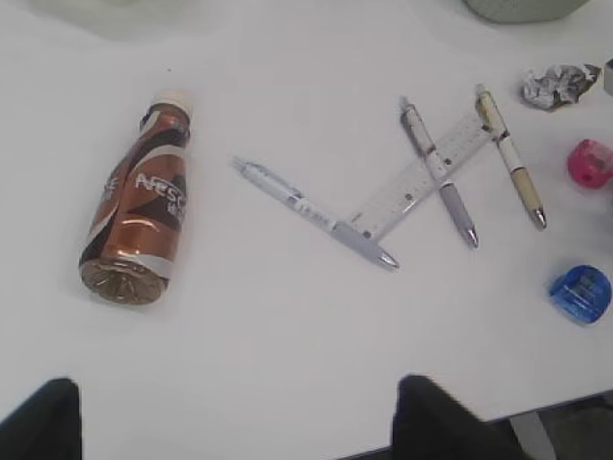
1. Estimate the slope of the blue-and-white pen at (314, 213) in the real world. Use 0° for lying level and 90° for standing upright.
0 degrees
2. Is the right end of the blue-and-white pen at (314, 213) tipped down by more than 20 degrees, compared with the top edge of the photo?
Yes
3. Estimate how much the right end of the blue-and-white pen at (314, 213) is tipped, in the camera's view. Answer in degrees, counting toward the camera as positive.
5
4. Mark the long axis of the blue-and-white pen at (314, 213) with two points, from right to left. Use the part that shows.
(397, 269) and (233, 158)
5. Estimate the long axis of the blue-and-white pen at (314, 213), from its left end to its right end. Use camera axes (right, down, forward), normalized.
x=0.82, y=0.57, z=-0.08
